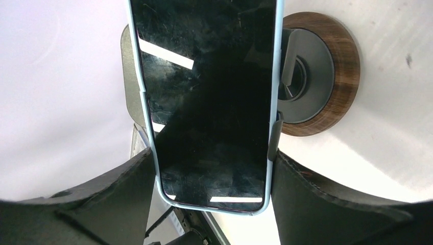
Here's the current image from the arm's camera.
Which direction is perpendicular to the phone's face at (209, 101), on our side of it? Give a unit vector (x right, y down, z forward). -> [-0.11, 0.35, -0.93]
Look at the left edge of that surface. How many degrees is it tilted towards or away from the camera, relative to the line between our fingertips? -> Away by 6°.
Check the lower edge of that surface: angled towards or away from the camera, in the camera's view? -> Away.
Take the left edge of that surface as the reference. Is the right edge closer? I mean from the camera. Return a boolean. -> True
